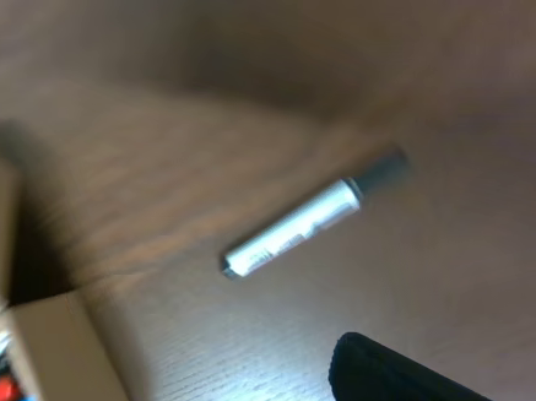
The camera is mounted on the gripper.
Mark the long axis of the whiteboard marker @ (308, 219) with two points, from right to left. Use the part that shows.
(405, 157) and (224, 273)

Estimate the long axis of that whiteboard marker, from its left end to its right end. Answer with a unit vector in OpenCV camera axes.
(0.82, -0.57, 0.05)

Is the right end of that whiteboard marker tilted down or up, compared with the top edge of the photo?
Up.

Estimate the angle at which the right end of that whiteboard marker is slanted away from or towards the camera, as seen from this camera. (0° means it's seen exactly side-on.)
Away from the camera by 6 deg.

